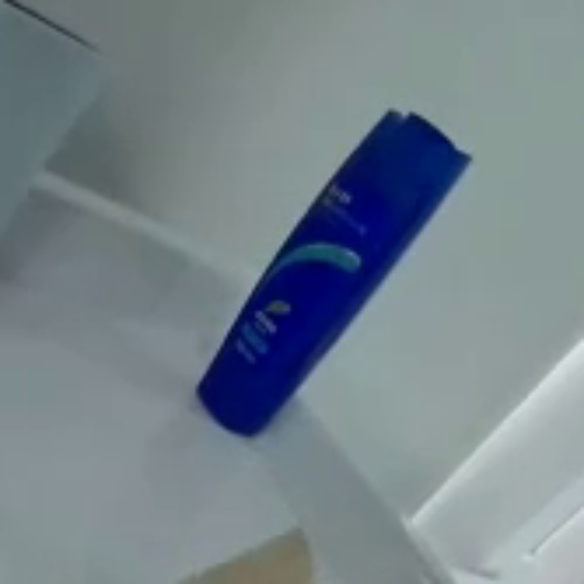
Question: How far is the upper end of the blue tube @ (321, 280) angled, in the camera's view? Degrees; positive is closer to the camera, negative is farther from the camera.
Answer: 5

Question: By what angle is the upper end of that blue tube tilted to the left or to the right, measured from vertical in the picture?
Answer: To the right by 35 degrees.

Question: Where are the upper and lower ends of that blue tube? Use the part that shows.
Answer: (434, 128) and (221, 426)

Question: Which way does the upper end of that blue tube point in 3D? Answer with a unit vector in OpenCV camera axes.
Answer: (0.56, -0.82, -0.13)

